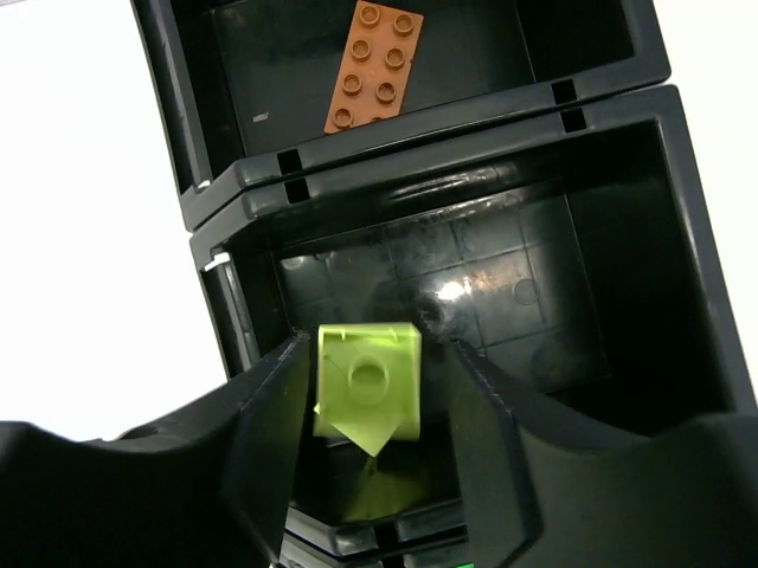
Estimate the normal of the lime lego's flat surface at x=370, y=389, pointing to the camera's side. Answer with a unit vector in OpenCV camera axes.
x=0.02, y=-0.01, z=-1.00

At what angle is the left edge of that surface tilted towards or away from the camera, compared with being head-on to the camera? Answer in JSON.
{"direction": "none", "degrees": 0}

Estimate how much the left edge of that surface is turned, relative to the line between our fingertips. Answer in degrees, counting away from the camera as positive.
-2

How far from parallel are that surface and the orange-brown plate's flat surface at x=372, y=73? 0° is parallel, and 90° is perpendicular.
1°

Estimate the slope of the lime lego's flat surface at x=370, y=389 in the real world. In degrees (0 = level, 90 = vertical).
2°

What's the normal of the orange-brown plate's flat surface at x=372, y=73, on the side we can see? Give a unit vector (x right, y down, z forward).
x=0.01, y=0.01, z=-1.00

